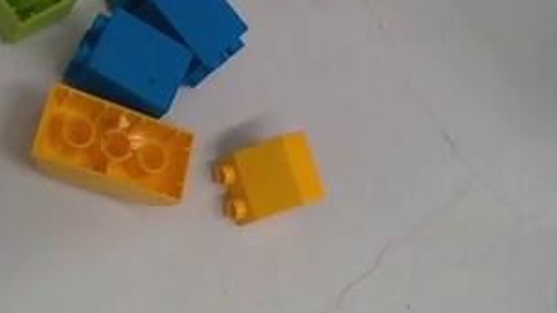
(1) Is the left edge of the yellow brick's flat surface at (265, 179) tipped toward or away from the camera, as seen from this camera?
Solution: away from the camera
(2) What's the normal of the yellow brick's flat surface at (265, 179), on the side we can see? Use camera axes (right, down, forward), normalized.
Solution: x=-0.32, y=-0.01, z=-0.95
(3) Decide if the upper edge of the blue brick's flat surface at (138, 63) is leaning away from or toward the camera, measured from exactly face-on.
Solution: away from the camera
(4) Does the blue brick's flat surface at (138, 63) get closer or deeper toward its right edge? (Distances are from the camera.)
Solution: deeper
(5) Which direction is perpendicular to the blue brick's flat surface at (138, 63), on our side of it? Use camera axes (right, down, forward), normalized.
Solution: x=0.50, y=-0.26, z=-0.83
